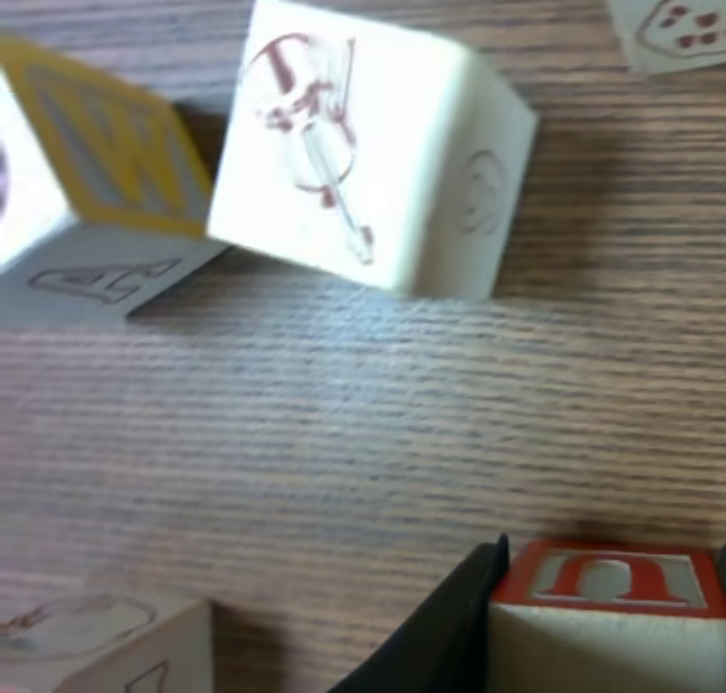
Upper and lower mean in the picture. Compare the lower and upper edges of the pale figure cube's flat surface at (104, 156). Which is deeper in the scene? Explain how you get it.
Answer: Normal (right, down, forward): [0.76, -0.43, -0.49]
Result: Upper
